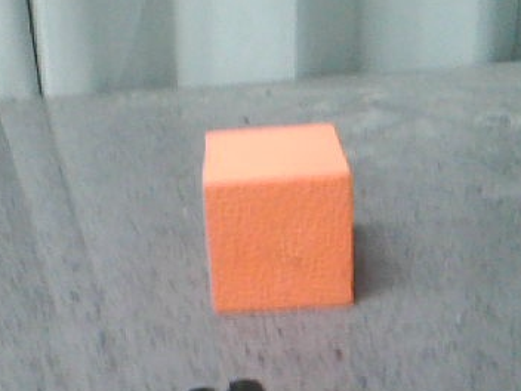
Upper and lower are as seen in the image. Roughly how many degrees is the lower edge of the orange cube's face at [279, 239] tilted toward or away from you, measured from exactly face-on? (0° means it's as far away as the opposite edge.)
away by 26°
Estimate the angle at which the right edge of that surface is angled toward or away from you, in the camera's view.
away by 5°
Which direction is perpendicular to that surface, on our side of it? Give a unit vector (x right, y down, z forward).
[0.05, 0.38, -0.93]
